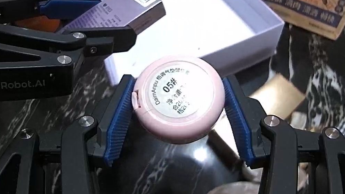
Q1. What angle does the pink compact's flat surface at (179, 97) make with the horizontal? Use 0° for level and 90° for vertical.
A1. 9°

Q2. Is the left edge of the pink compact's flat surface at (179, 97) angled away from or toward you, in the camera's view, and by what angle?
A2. Away by 3°

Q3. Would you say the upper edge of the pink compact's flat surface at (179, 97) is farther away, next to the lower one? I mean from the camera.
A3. Yep

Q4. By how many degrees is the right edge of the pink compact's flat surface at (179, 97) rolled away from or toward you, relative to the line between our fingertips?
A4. Toward by 3°

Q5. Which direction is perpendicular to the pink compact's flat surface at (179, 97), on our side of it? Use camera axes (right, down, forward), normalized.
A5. [-0.08, -0.33, -0.94]

